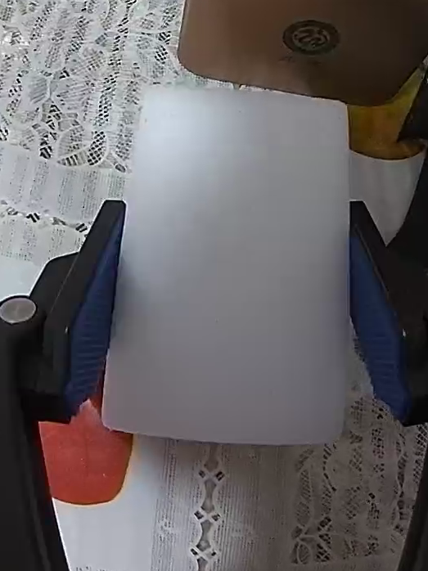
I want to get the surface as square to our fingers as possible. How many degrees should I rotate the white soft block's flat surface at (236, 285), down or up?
Turn it down by 38 degrees.
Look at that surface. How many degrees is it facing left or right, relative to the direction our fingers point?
Right by 7 degrees.
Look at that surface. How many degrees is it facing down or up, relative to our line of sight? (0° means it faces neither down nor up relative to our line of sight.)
0 degrees.
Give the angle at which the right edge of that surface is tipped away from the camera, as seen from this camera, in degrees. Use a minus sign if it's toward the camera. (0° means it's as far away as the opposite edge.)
7
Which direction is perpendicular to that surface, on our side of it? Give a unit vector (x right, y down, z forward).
x=0.08, y=0.00, z=-1.00
